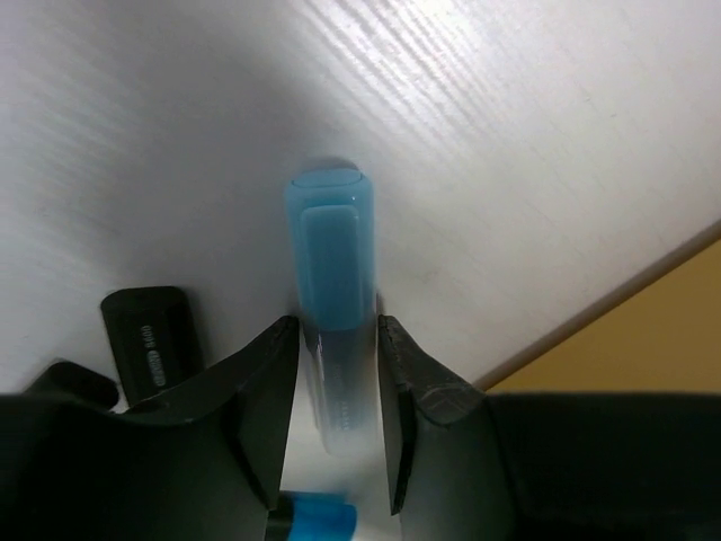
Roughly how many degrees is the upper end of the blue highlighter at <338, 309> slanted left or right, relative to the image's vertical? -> 5° left
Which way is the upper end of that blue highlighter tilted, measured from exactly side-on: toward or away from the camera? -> Toward the camera
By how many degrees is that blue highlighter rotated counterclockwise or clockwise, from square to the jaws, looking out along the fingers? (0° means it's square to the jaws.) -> 2° counterclockwise
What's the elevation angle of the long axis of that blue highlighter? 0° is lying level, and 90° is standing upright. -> 1°
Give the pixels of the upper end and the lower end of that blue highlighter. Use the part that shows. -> <326, 169> and <350, 455>
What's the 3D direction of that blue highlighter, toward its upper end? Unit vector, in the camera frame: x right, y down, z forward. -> [-0.03, -0.81, -0.59]
